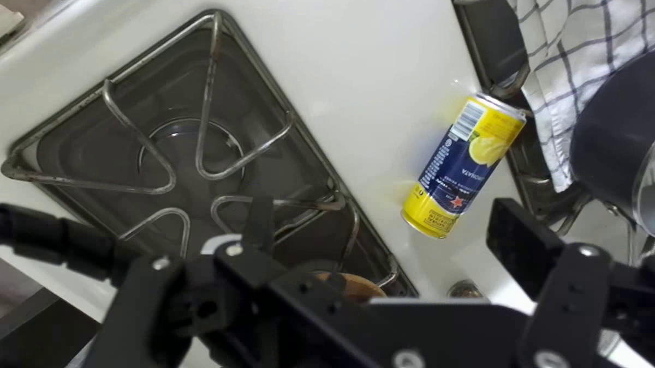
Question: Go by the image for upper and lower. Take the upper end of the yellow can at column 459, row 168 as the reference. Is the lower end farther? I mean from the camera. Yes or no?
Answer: Yes.

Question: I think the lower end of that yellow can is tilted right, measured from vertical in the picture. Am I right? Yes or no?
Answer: No.

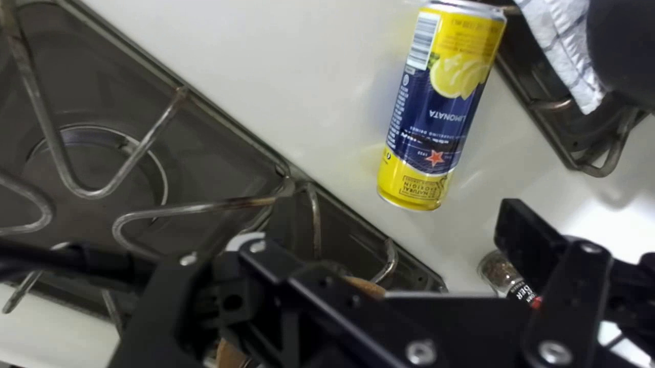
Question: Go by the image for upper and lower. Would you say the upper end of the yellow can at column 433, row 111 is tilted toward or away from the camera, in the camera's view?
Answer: Toward the camera.

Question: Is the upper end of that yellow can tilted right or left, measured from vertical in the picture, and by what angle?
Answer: 17° right.

